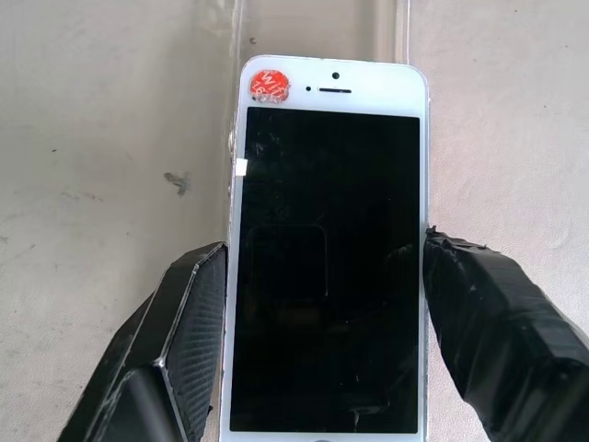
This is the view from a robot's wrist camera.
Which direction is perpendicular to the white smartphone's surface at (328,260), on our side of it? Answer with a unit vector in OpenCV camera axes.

x=0.02, y=-0.14, z=-0.99

